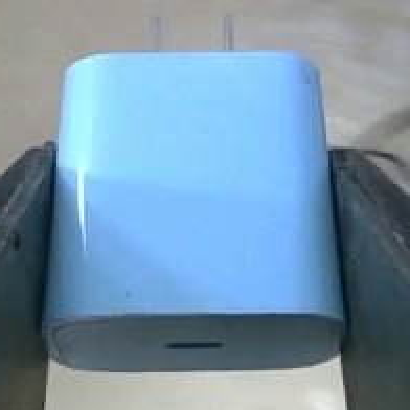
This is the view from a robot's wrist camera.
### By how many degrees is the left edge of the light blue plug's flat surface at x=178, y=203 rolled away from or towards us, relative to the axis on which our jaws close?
Away from us by 2 deg

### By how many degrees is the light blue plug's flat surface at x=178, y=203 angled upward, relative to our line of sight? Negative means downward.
27

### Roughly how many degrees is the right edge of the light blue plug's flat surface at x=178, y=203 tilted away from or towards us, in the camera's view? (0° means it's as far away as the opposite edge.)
Towards us by 3 deg

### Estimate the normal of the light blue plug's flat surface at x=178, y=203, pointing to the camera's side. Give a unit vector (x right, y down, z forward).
[-0.03, -0.45, -0.89]

